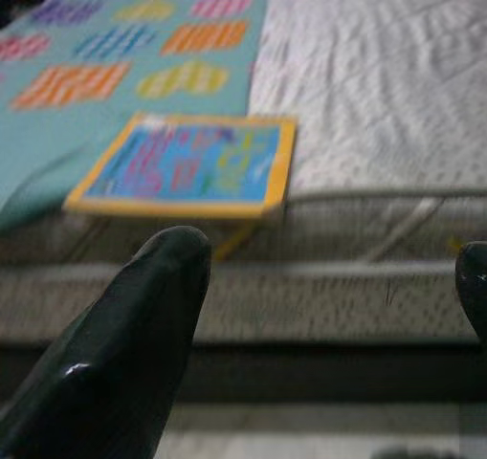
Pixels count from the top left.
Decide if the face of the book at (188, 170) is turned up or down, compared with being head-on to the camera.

Up.

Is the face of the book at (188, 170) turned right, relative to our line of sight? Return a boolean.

False

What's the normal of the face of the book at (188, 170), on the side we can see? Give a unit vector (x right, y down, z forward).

x=-0.12, y=-0.73, z=-0.68

